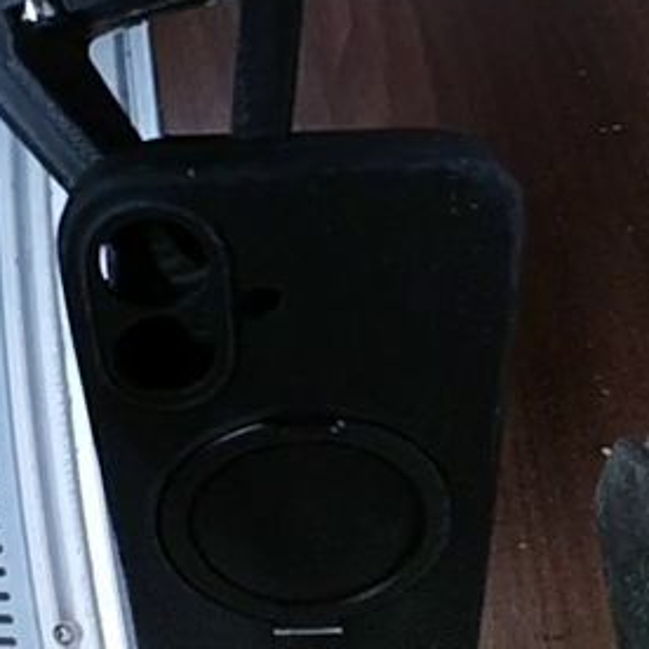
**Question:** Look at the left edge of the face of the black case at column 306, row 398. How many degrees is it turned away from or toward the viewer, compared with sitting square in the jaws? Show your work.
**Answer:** Normal (right, down, forward): (0.08, 0.51, -0.86)
Line between the fingertips: (1.00, -0.03, 0.06)
Result: 1° toward the viewer

